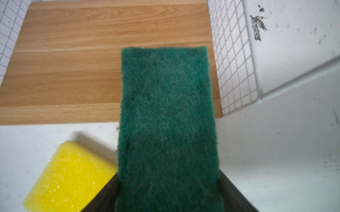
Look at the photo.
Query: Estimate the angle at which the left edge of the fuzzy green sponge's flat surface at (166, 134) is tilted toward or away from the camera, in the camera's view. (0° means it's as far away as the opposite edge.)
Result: away by 1°
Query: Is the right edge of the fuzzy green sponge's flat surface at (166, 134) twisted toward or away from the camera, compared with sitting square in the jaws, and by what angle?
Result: 0°
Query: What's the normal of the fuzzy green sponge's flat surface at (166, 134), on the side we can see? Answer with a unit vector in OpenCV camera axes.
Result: [0.01, -0.22, -0.98]
